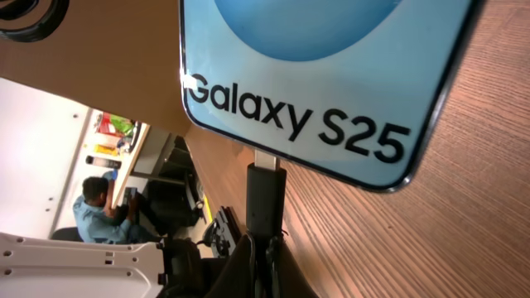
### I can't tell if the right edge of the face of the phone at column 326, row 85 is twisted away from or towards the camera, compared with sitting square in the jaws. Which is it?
towards the camera

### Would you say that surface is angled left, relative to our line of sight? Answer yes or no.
yes

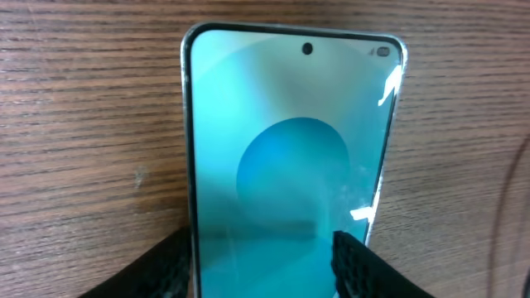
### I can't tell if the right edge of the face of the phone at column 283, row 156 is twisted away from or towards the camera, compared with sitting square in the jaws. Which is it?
away from the camera

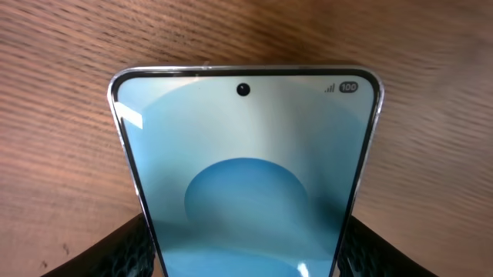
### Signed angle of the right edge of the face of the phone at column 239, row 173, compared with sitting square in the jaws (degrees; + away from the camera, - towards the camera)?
0

